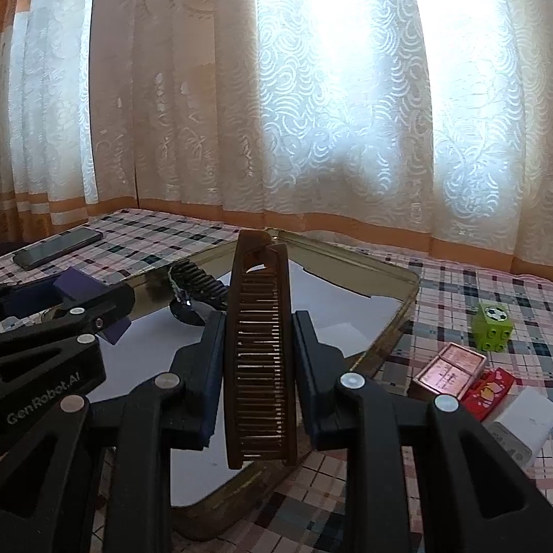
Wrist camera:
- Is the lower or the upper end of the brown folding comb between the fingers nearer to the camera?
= The lower end.
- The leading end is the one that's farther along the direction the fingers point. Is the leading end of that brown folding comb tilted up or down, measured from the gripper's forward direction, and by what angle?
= 36 degrees up.
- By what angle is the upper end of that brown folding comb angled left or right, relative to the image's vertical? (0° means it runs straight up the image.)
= 1 degree left.
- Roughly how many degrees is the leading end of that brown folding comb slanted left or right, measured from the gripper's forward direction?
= 1 degree left.
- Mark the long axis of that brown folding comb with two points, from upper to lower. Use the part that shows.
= x=258, y=230 and x=262, y=469
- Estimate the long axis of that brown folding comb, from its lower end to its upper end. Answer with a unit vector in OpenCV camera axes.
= x=-0.05, y=-0.84, z=0.54
